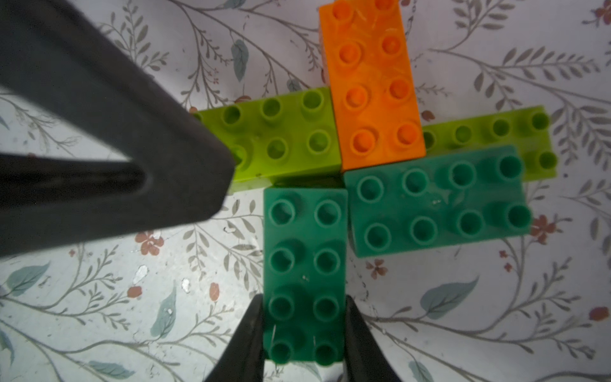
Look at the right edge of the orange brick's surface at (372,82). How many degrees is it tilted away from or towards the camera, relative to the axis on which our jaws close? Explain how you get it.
Normal (right, down, forward): x=-0.08, y=-0.02, z=-1.00
Line between the fingertips: x=1.00, y=0.01, z=0.01
Result: 5° towards
